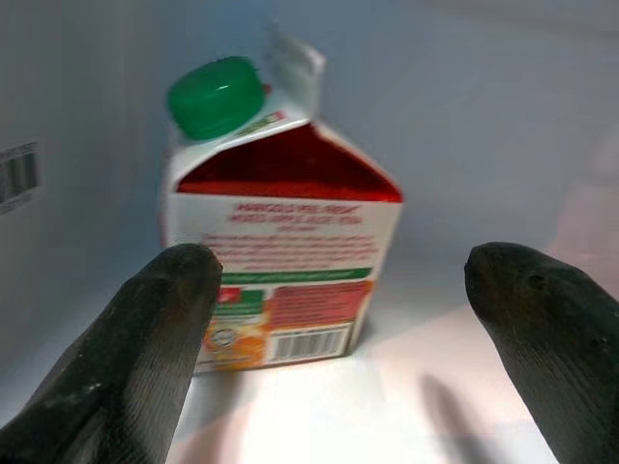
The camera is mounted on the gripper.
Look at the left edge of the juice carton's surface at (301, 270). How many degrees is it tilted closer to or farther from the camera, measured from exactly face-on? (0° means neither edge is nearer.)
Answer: closer by 18°
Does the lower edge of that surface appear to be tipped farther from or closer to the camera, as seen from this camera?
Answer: farther
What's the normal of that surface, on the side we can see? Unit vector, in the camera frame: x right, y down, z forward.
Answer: (0.25, 0.55, -0.80)
